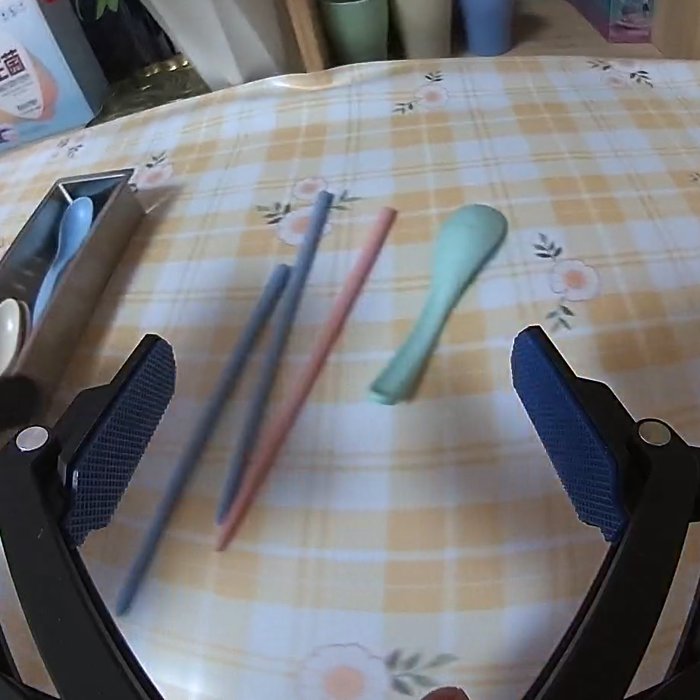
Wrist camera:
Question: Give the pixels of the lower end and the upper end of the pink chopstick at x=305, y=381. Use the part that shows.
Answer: x=215, y=549 and x=391, y=208

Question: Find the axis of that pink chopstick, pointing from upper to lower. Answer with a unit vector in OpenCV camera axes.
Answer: (-0.38, 0.83, -0.41)

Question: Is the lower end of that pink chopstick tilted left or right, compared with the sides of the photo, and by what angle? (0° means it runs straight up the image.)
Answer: Left by 27 degrees.

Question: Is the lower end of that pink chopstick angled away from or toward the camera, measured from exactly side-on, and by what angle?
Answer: Toward by 22 degrees.

